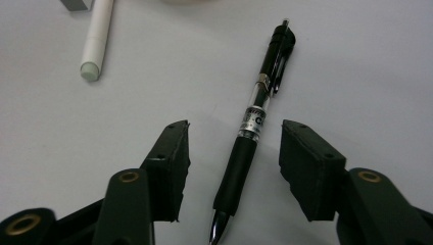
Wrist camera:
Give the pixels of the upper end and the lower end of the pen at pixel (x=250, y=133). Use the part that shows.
(x=289, y=20) and (x=211, y=244)
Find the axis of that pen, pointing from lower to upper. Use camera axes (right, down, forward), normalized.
x=0.36, y=-0.85, z=0.39
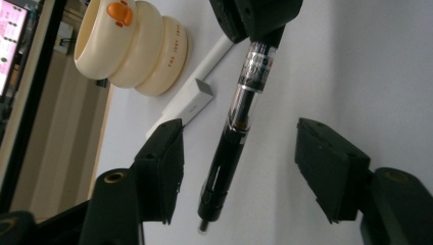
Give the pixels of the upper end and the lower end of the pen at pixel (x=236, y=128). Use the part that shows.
(x=270, y=23) and (x=202, y=233)
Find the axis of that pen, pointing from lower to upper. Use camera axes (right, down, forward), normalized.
x=0.28, y=-0.93, z=-0.23
